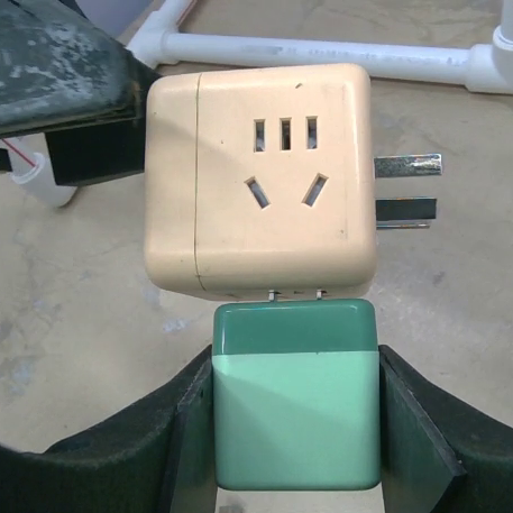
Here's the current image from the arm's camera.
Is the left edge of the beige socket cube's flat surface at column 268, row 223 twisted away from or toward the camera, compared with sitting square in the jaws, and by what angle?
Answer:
Away by 3°
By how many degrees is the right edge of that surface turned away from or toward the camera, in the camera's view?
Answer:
Toward by 7°
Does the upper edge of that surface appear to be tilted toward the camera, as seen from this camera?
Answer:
No
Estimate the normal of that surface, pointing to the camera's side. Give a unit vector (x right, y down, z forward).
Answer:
[-0.15, -0.12, -0.98]
